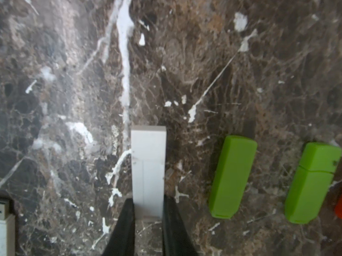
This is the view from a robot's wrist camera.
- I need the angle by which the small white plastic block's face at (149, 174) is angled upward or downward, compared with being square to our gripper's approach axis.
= up by 9 deg
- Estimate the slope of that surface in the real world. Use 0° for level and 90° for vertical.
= 6 deg
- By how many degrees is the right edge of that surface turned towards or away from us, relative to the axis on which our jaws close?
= towards by 3 deg
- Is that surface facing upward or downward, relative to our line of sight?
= down
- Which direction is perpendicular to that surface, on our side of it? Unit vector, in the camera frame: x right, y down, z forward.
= x=0.07, y=0.36, z=-0.93
